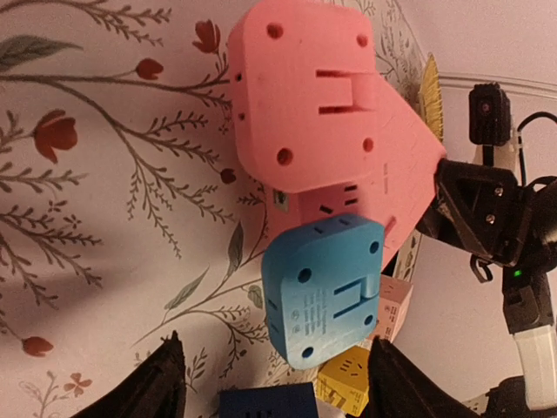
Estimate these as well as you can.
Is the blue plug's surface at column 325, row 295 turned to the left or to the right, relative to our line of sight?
right
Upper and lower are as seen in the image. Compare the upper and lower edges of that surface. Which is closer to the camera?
upper
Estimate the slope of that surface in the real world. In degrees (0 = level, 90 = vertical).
25 degrees
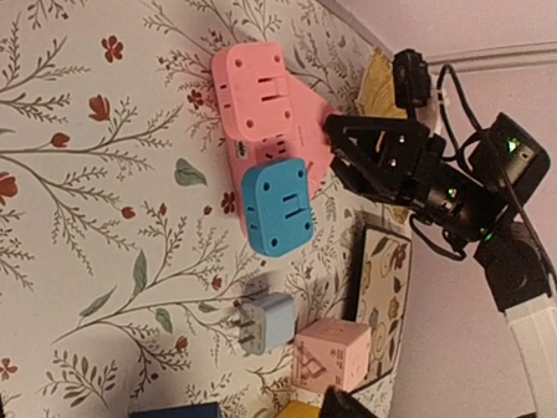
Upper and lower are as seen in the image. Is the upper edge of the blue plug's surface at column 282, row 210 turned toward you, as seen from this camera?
yes
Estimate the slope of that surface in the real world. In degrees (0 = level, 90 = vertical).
11 degrees
